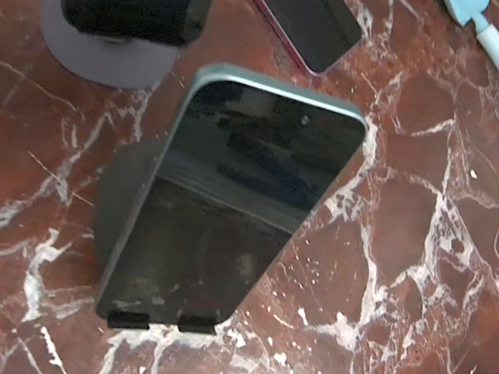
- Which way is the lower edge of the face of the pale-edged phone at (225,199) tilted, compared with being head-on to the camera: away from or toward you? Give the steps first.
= Normal (right, down, forward): (0.16, 0.75, -0.64)
Result: away
